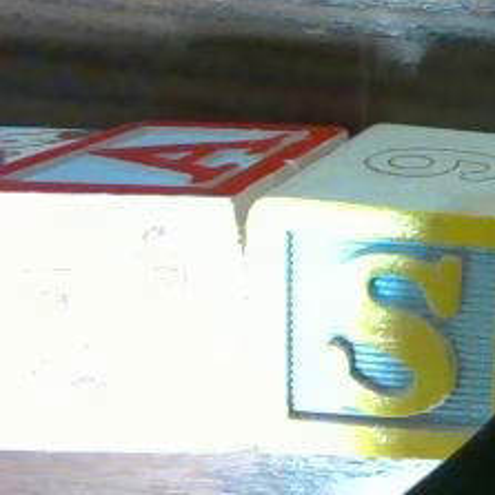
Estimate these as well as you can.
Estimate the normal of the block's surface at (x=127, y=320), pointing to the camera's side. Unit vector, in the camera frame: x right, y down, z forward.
x=-0.50, y=0.39, z=-0.77
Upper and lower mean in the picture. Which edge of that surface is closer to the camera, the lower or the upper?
upper
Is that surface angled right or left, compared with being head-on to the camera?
left
